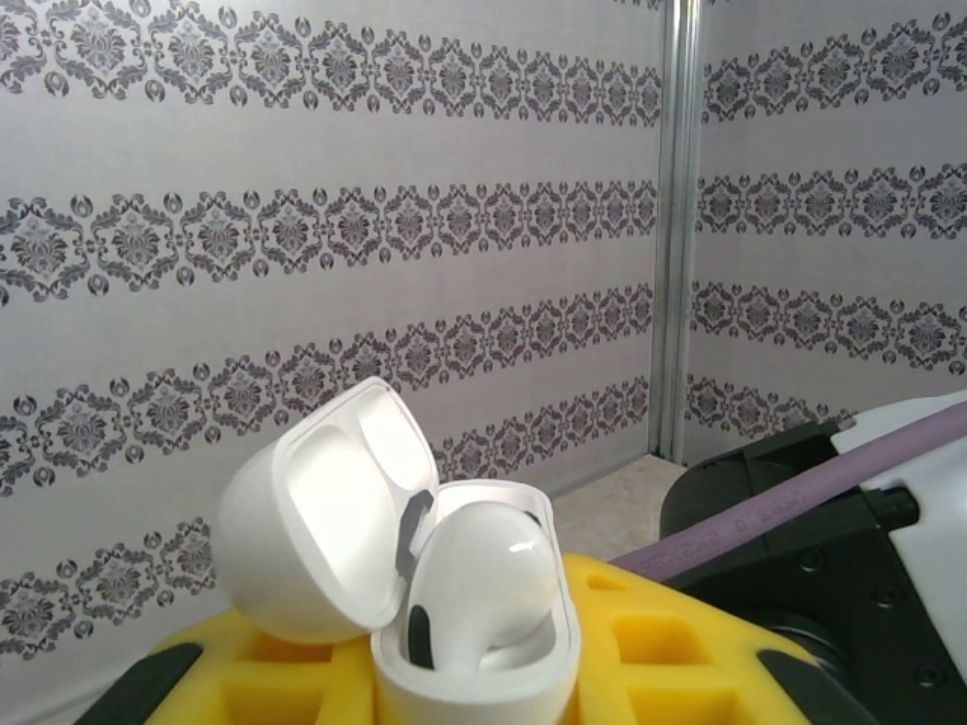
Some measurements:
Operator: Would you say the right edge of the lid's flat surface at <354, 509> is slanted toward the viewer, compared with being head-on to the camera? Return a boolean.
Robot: False
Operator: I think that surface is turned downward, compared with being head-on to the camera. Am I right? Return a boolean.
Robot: False
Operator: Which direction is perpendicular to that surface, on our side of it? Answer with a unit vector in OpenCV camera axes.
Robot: [0.85, -0.51, -0.11]
